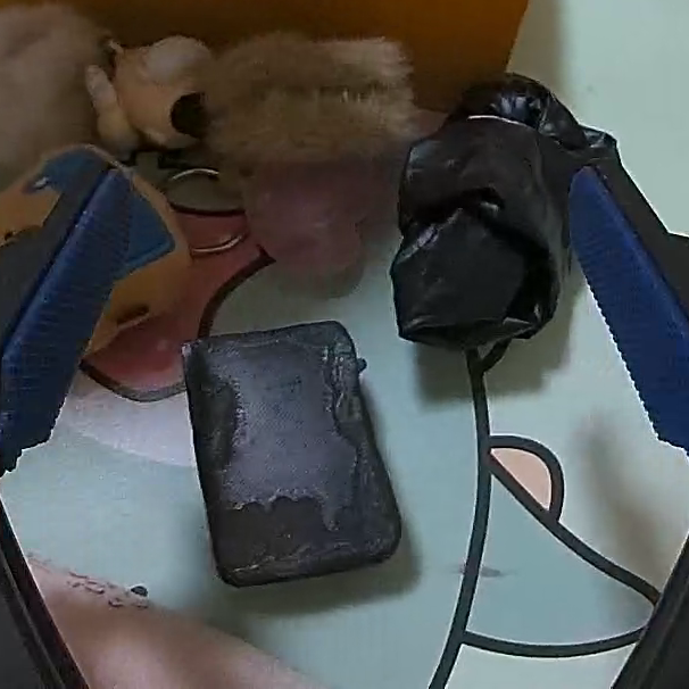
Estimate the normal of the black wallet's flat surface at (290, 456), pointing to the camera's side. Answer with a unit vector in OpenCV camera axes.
[0.08, -0.40, -0.91]
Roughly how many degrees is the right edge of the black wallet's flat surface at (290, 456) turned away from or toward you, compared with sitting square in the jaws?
5° away
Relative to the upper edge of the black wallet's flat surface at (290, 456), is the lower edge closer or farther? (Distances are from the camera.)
closer
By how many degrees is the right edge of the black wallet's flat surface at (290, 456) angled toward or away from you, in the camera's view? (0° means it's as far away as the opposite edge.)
1° away
